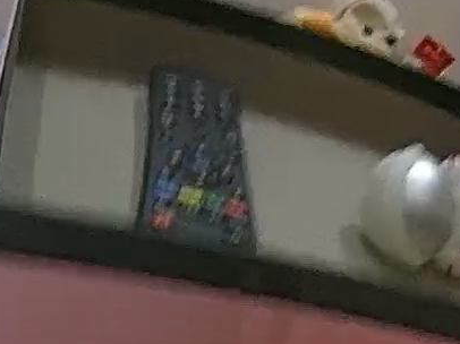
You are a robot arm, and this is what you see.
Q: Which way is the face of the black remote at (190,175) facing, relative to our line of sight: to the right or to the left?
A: To the right
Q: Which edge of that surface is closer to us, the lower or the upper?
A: The lower edge
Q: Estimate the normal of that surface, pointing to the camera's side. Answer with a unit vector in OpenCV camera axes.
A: (0.35, -0.80, -0.49)
